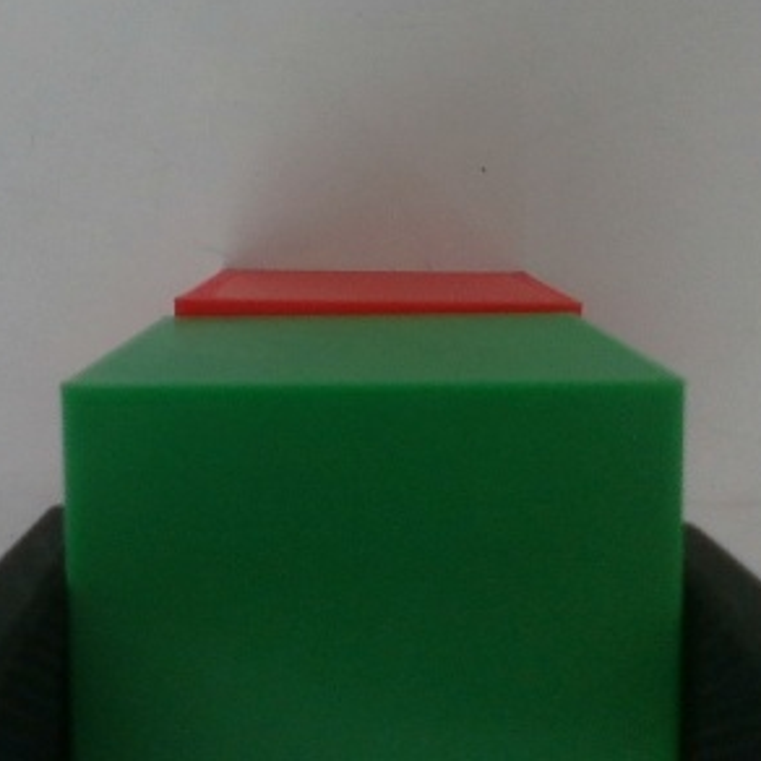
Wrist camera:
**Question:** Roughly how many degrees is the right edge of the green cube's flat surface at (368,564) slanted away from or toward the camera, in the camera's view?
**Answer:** 3 degrees away

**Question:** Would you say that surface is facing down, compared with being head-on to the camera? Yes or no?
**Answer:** Yes

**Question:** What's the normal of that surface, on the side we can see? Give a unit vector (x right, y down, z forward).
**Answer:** [0.06, 0.15, -0.99]

